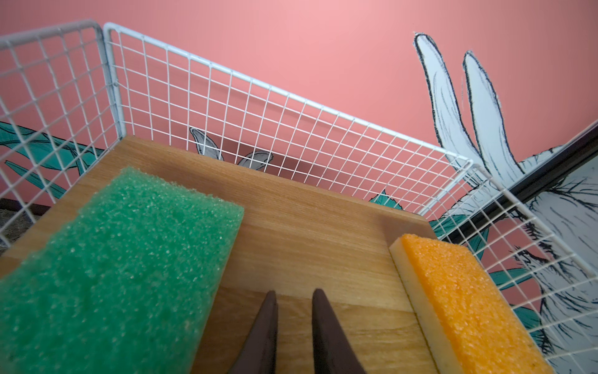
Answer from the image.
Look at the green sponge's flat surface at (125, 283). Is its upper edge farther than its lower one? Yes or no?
yes
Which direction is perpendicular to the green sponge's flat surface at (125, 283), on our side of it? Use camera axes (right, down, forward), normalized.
x=0.39, y=-0.68, z=-0.62
